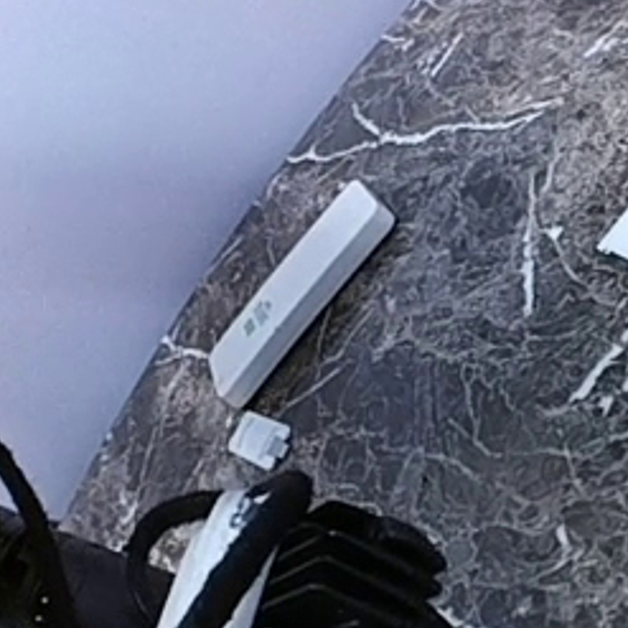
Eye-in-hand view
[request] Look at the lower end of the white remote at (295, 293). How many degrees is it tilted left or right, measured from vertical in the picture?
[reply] 40° left
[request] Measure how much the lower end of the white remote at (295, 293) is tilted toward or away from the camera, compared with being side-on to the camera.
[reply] 11° away from the camera
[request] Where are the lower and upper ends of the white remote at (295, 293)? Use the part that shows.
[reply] (217, 391) and (377, 198)
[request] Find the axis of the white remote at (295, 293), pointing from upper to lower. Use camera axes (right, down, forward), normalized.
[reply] [-0.64, 0.75, 0.19]
